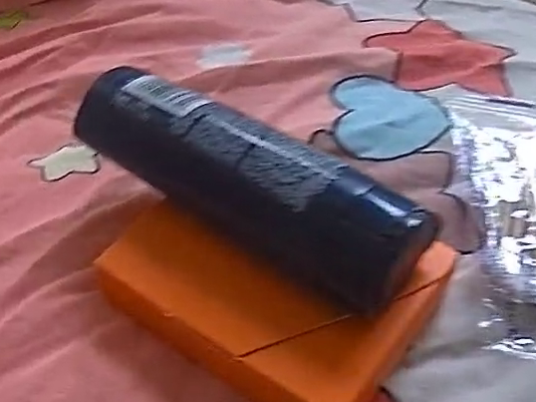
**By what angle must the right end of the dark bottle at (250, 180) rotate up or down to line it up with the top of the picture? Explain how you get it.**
Ends: right (410, 277); left (88, 89)
Result: turn it up by 30 deg

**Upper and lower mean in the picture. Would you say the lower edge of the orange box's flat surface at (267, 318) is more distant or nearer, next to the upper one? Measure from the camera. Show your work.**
Normal (right, down, forward): x=-0.02, y=-0.68, z=-0.73
Result: nearer

